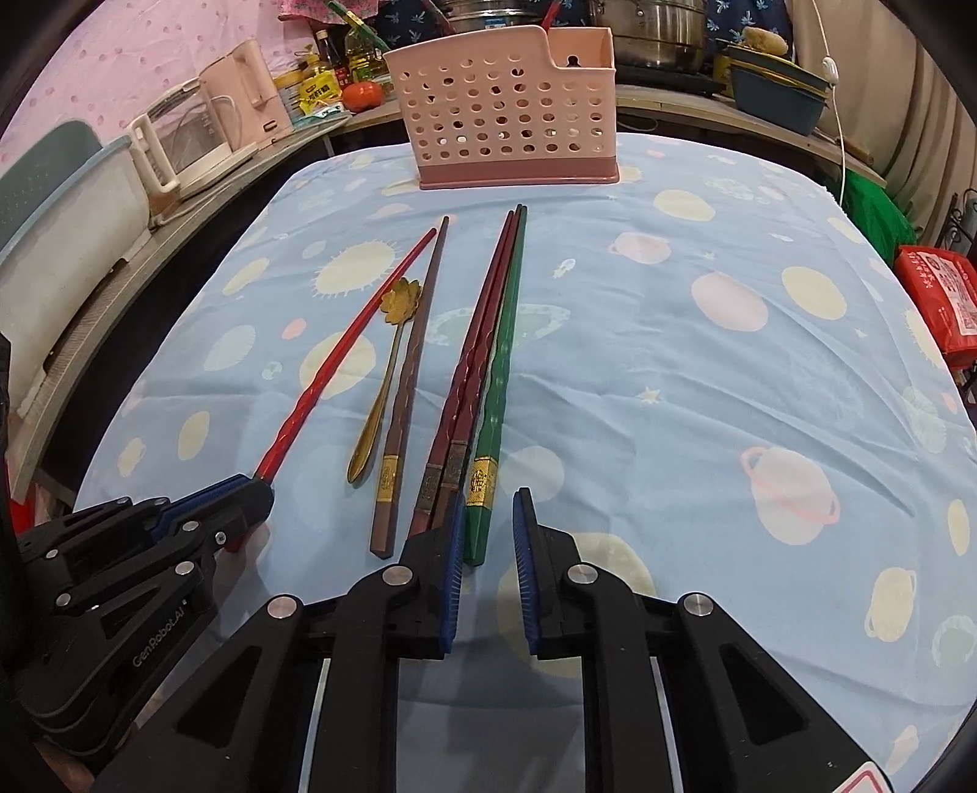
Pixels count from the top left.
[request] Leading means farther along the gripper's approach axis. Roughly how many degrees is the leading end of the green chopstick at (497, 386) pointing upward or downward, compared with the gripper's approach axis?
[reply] 42 degrees up
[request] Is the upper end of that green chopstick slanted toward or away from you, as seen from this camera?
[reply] Away
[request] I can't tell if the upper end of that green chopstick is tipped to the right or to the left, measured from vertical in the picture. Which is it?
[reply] Right
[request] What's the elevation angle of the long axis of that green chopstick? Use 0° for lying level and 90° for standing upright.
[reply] 0 degrees
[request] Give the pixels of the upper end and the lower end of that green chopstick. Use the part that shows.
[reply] (524, 208) and (469, 565)
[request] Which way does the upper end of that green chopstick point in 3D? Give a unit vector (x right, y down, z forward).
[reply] x=0.14, y=-0.81, z=0.57
